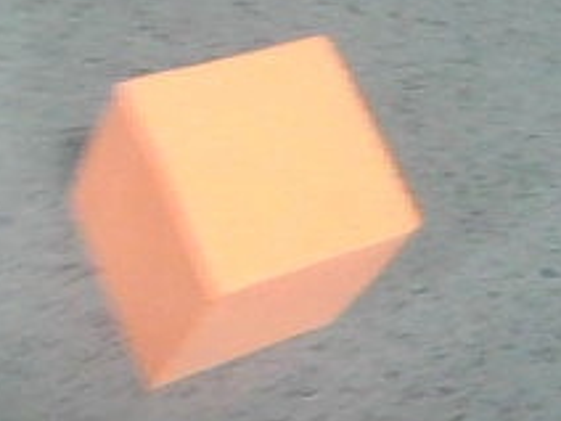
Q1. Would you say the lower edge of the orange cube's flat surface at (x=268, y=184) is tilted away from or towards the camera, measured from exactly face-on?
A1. Towards the camera.

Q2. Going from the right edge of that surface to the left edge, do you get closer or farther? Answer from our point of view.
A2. Closer.

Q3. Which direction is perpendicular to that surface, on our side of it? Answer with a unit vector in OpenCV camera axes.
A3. x=0.34, y=-0.45, z=-0.83

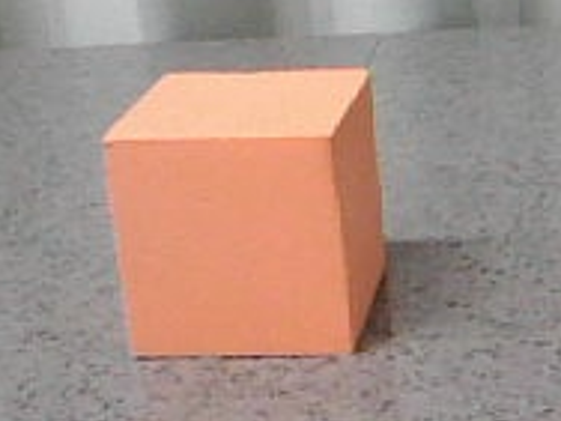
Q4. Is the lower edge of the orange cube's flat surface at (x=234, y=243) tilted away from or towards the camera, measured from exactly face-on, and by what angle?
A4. Away from the camera by 21°.

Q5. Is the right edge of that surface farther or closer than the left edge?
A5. Closer.

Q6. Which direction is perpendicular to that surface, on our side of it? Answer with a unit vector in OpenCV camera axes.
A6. x=-0.21, y=0.33, z=-0.92

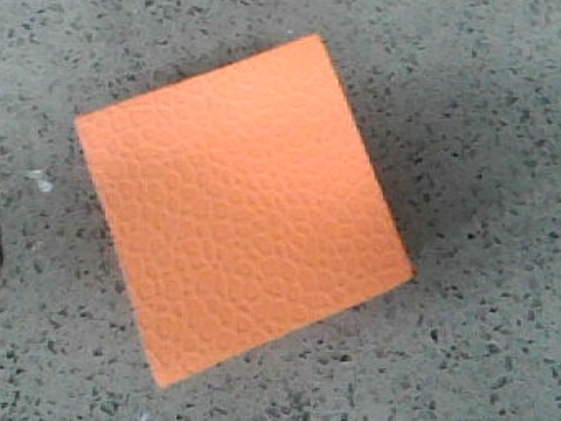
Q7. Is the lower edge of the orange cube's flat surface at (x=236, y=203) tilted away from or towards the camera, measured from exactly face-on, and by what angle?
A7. Towards the camera by 5°.

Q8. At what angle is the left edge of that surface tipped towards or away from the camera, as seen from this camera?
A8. 0°.

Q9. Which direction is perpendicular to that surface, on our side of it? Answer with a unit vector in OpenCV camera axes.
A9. x=0.05, y=-0.08, z=-1.00

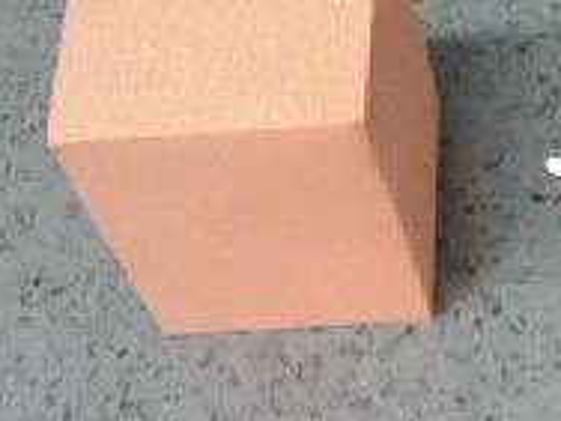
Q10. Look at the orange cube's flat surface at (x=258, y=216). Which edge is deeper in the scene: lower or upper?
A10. The lower edge.

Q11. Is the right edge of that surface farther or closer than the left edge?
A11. Closer.

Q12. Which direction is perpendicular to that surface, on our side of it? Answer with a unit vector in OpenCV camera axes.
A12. x=-0.10, y=0.77, z=-0.63

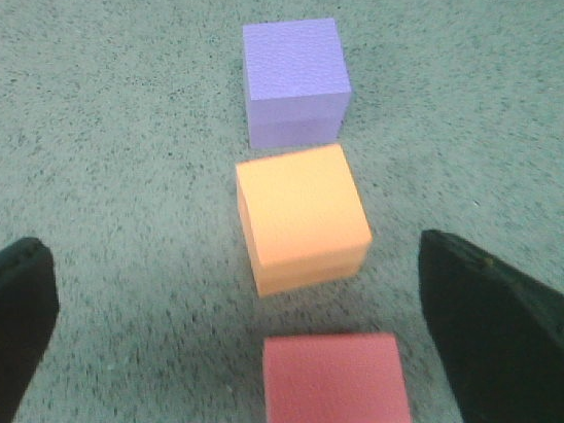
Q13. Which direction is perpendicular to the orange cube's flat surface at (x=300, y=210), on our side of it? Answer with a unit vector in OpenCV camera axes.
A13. x=0.04, y=-0.39, z=-0.92

